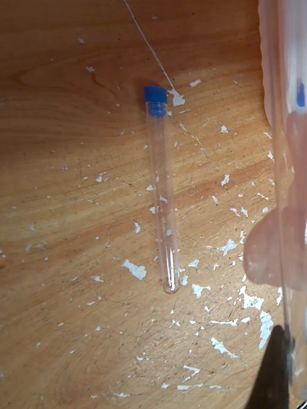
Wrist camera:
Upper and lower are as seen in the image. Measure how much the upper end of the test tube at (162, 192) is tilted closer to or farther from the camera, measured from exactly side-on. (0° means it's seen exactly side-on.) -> Closer to the camera by 4°
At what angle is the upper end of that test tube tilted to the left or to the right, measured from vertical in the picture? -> To the left by 5°
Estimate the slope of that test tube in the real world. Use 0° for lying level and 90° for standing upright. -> 1°
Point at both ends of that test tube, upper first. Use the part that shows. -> (153, 85) and (172, 293)
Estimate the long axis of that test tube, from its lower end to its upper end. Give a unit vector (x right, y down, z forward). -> (-0.09, -0.99, -0.10)
